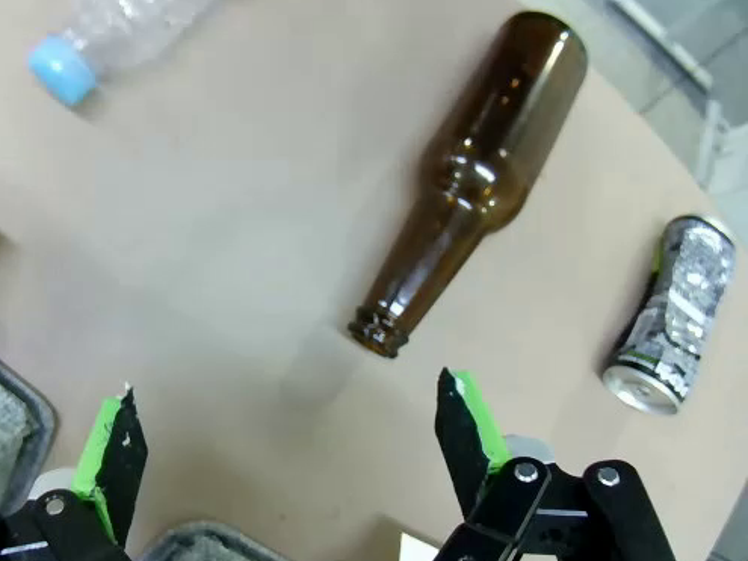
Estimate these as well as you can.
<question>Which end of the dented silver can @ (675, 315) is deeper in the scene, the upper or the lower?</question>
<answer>upper</answer>
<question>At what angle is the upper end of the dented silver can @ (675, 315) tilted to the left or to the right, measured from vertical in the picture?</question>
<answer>right by 23 degrees</answer>
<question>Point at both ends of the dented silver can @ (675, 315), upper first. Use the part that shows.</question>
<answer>(710, 220) and (631, 407)</answer>
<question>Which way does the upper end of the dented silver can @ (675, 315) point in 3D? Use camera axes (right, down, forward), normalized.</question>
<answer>x=0.57, y=-0.78, z=0.24</answer>
